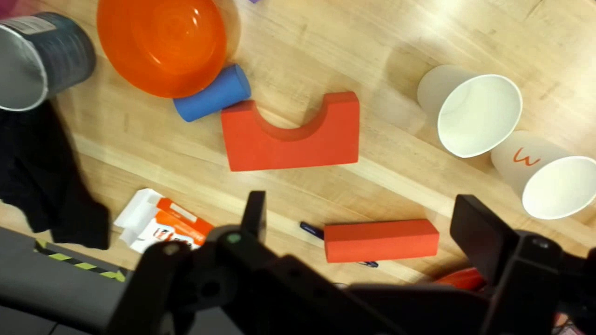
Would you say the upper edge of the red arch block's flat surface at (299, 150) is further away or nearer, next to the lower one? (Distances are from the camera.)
Nearer
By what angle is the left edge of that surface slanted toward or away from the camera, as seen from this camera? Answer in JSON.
{"direction": "toward", "degrees": 1}
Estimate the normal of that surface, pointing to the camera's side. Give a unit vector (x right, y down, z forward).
[0.01, 0.49, -0.87]
